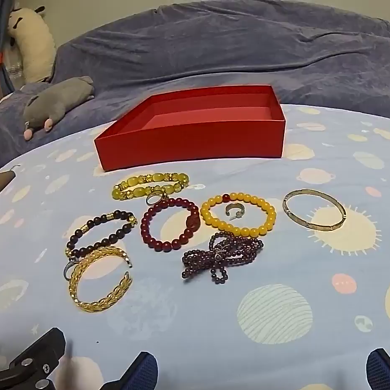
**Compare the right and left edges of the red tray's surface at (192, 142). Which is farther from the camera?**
The left edge

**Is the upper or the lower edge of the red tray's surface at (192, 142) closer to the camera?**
The upper edge

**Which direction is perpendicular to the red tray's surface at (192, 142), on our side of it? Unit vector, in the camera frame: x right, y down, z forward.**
x=-0.15, y=0.56, z=-0.81

